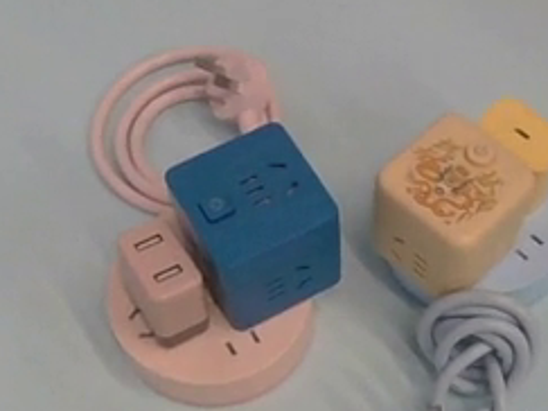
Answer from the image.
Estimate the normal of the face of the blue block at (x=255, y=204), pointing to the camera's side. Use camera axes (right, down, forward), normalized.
[-0.05, -0.55, -0.83]
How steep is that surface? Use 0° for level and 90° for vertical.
0 deg
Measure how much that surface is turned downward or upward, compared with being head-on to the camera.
34 deg up
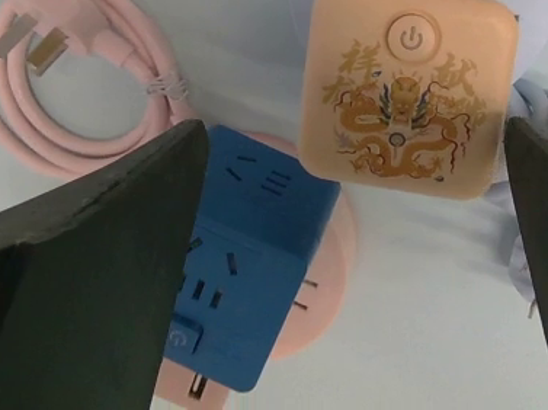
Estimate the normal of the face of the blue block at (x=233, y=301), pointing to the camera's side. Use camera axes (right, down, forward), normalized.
[-0.25, 0.43, -0.87]
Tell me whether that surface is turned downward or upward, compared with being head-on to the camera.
down
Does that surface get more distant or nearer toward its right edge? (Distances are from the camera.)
nearer
